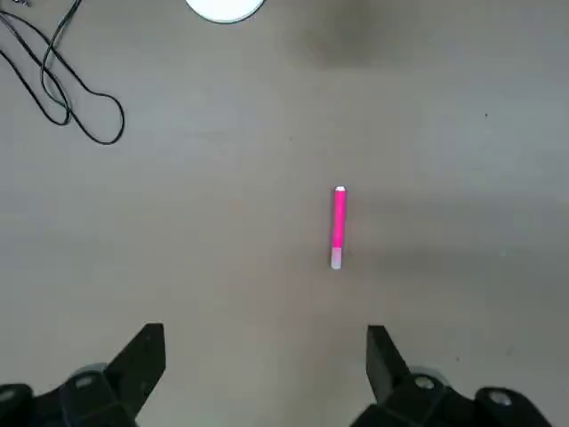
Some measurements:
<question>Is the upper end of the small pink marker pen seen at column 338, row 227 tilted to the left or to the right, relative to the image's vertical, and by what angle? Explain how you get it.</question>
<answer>Ends: upper column 341, row 186; lower column 335, row 269
Result: Right by 4°</answer>
